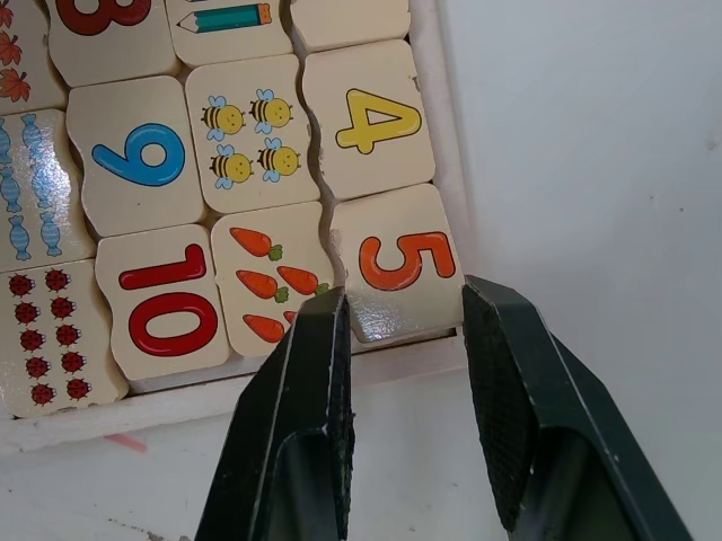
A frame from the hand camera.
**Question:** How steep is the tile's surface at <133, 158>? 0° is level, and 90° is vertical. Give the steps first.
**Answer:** Normal (right, down, forward): x=0.06, y=0.07, z=-1.00
Up: x=0.08, y=0.07, z=-0.99
Result: 1 degree

